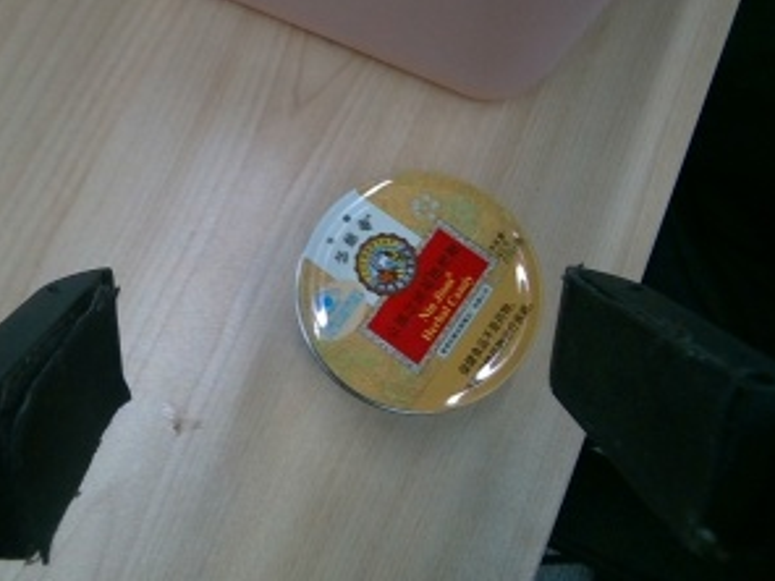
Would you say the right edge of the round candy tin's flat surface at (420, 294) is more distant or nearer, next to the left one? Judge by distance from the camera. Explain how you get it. Normal (right, down, forward): (0.16, -0.15, -0.97)
Result: more distant
